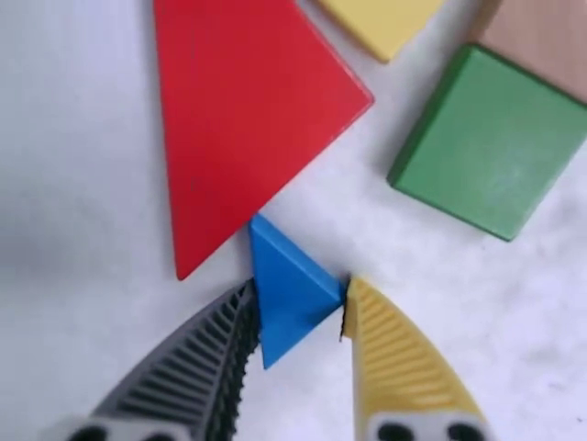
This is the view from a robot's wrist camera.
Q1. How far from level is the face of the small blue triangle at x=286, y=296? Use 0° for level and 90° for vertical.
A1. 6°

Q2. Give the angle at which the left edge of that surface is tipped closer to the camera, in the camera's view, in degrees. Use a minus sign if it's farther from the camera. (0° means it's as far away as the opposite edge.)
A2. -8

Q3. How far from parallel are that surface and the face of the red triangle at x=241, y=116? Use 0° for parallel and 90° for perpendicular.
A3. 4°

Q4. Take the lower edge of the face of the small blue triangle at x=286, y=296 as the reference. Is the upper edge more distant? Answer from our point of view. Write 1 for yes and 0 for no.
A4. 0

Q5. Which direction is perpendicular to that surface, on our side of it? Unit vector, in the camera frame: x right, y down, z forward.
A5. [-0.10, 0.40, -0.91]

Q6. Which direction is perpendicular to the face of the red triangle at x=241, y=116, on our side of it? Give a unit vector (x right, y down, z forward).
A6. [-0.06, 0.34, -0.94]

